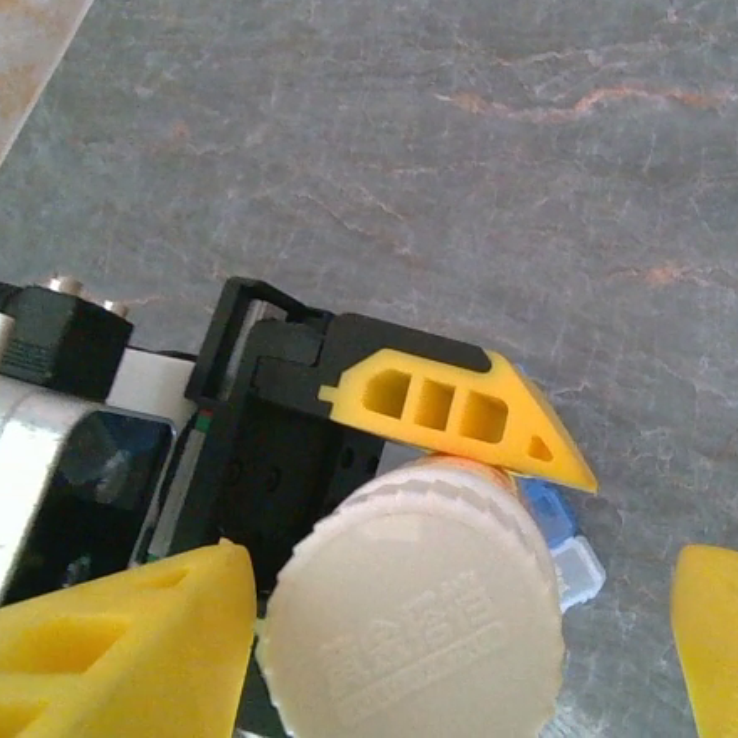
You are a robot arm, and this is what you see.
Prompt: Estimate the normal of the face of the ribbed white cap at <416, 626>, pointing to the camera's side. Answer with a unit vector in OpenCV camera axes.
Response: x=-0.16, y=-0.10, z=-0.98

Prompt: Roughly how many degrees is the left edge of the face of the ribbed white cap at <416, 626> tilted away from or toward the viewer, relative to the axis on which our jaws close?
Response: Away by 1 deg.

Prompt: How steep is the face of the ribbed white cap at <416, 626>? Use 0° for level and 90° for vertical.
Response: 20 deg.

